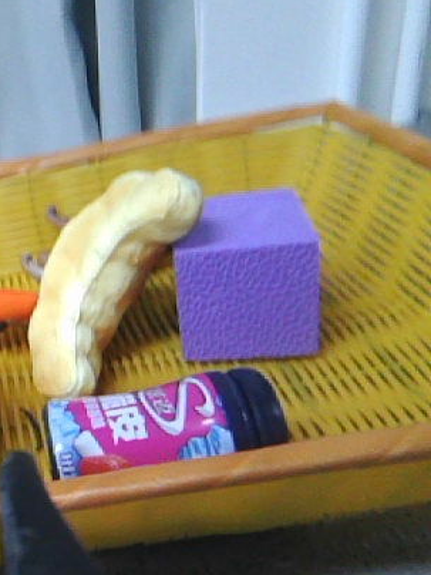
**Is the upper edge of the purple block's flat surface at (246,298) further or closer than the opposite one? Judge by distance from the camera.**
closer

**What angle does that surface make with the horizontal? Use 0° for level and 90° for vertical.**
84 degrees

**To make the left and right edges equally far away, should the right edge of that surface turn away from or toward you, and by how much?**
turn it toward me by 8 degrees

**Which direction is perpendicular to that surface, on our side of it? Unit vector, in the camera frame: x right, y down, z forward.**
[0.09, 0.48, -0.87]

